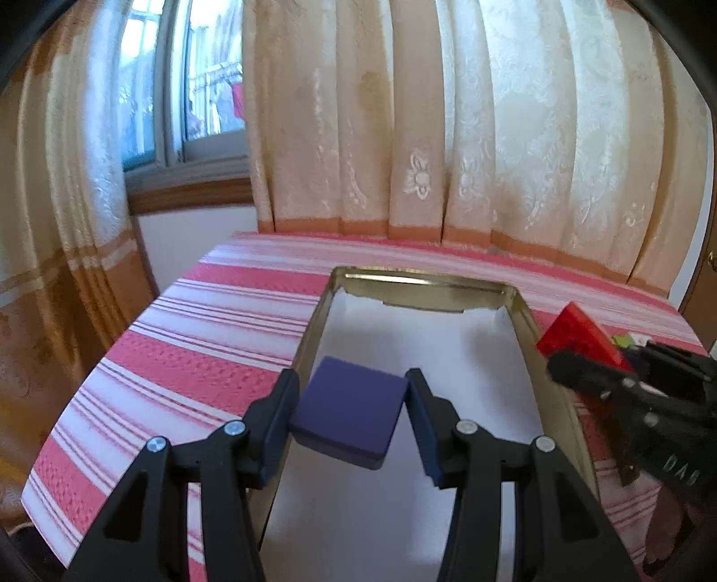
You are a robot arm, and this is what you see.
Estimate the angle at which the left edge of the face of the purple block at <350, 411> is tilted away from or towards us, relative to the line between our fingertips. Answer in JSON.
{"direction": "away", "degrees": 3}
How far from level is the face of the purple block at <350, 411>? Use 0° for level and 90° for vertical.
6 deg
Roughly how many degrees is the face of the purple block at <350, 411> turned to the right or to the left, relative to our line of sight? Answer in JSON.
{"direction": "left", "degrees": 2}
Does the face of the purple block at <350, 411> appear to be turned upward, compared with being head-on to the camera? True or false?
True
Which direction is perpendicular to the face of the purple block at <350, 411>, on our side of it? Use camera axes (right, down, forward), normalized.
x=-0.02, y=-0.79, z=-0.61
